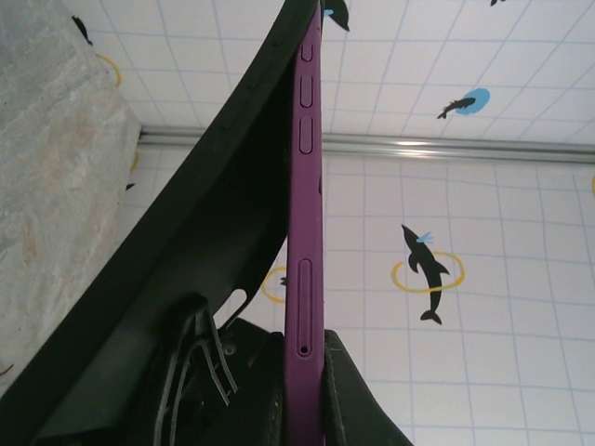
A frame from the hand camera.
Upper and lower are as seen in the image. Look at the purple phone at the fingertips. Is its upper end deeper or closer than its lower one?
Deeper
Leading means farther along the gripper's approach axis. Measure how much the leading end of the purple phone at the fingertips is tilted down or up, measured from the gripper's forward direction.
Up by 41 degrees
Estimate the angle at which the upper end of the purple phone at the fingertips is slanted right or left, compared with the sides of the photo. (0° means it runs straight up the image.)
Right by 1 degree
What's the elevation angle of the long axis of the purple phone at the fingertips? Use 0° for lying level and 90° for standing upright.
2 degrees
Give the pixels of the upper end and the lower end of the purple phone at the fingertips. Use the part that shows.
(x=306, y=6) and (x=303, y=445)
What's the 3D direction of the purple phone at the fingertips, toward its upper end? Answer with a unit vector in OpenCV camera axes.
[0.02, -0.93, 0.37]
